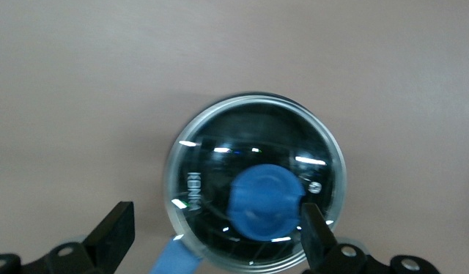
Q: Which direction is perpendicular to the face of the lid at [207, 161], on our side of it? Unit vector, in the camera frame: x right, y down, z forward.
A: x=0.04, y=0.20, z=-0.98
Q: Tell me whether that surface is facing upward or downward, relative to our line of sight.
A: Down.
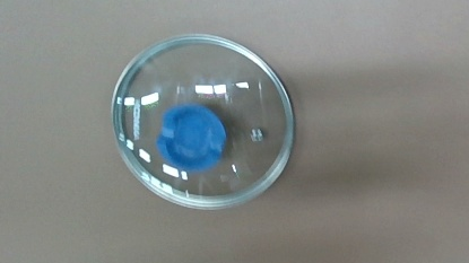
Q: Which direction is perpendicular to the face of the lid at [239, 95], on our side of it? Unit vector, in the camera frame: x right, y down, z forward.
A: x=-0.20, y=0.28, z=-0.94
